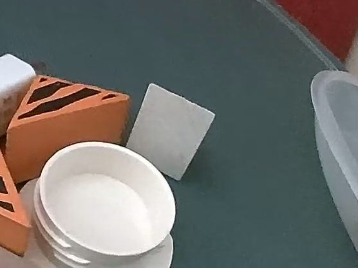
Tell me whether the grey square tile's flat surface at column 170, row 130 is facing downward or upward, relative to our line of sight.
down

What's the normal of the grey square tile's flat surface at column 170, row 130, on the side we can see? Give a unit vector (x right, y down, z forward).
(-0.15, 0.57, -0.81)

